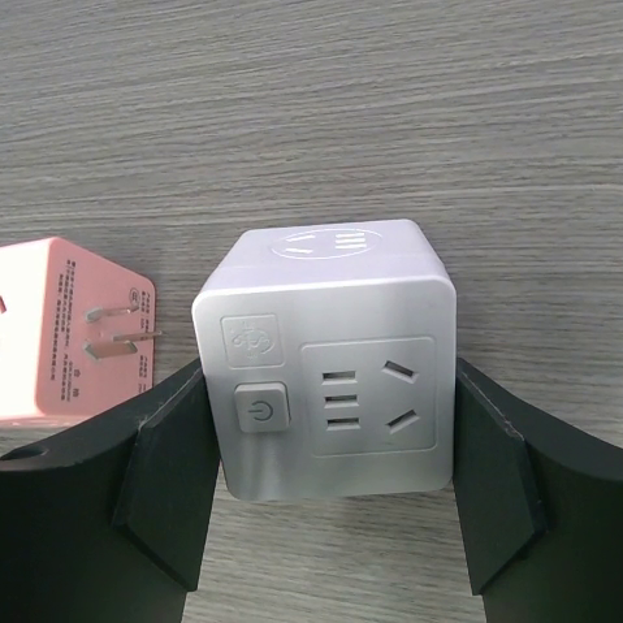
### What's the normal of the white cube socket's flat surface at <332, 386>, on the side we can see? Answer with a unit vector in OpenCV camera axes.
(-0.06, 0.34, -0.94)

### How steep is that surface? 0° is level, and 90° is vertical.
36 degrees

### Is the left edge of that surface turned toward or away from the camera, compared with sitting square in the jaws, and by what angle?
0 degrees

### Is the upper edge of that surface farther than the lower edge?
No

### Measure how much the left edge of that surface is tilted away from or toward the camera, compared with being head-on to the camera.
2 degrees away from the camera

